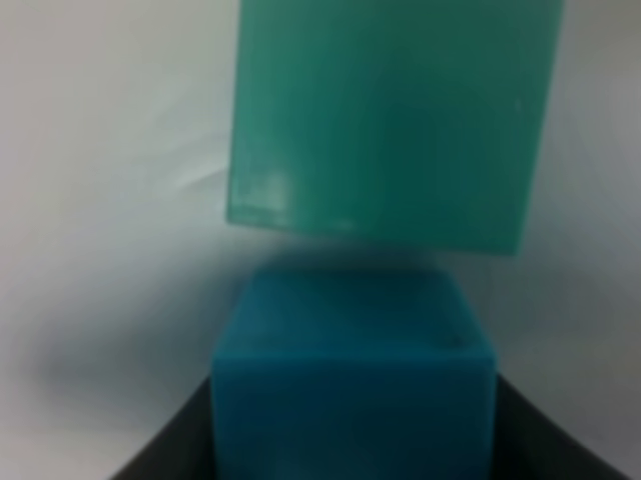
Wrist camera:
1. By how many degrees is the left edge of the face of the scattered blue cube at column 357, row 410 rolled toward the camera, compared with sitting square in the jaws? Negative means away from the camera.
-1
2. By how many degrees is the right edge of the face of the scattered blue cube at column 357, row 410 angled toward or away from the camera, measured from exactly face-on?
Away from the camera by 4 degrees
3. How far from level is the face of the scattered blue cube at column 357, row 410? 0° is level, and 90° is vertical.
4 degrees
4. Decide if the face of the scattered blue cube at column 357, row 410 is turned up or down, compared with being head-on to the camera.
Down
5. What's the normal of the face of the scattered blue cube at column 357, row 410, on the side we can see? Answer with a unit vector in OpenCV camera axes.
[0.01, 0.21, -0.98]
